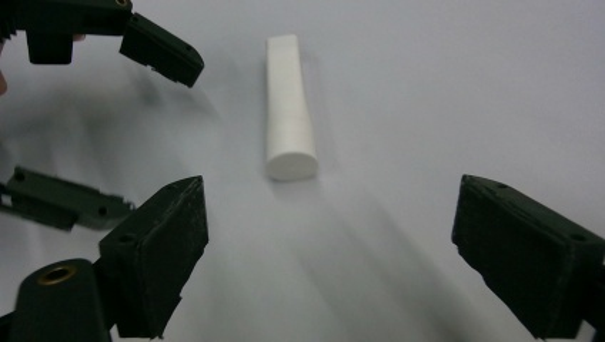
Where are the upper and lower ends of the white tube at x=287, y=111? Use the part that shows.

x=280, y=36 and x=294, y=180

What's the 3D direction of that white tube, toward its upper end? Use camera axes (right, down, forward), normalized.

x=-0.10, y=-0.84, z=0.53

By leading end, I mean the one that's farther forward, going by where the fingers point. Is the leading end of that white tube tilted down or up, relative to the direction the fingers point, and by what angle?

Up by 41 degrees.

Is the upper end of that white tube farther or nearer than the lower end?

Farther.

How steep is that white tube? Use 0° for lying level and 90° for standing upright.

1 degree.

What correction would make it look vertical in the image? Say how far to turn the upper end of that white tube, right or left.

Turn it right by 6 degrees.

